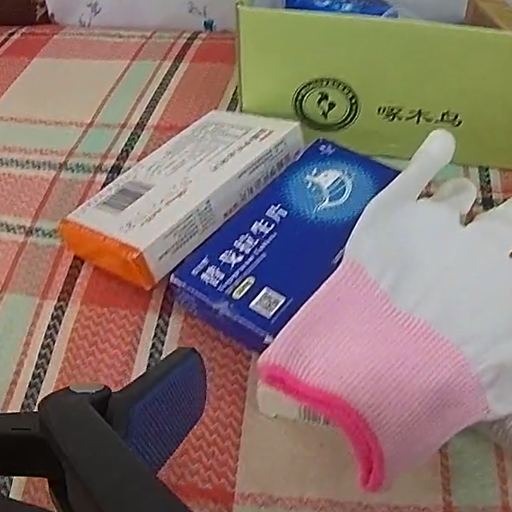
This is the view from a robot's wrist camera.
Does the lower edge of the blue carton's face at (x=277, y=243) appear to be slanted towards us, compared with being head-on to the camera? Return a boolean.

true

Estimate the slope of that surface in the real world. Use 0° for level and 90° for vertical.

3 deg

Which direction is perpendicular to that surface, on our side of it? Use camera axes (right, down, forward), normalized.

[-0.07, -0.66, -0.75]

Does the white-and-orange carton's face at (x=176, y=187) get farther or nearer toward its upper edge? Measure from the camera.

farther

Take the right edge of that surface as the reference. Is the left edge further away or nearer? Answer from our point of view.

further away

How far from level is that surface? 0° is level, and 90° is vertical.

18 deg

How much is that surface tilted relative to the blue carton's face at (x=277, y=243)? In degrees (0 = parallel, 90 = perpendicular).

16 deg

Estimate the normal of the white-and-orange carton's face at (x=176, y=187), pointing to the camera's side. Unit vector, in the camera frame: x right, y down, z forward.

[-0.27, -0.76, -0.59]

